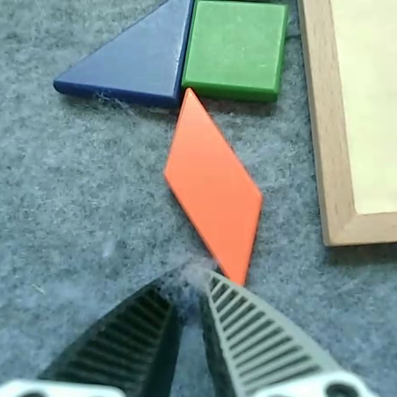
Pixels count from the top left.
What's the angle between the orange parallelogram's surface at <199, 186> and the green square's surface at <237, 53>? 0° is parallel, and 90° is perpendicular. 1 degree
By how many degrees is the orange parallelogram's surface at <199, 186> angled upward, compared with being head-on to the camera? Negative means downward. 13
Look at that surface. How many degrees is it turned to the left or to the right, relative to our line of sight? 4 degrees left
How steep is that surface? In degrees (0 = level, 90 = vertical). 2 degrees
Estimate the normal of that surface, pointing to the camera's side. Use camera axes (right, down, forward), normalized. (-0.07, -0.19, -0.98)
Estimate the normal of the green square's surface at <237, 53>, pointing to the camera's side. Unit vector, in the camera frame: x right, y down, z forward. (-0.08, -0.19, -0.98)
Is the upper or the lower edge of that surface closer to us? lower
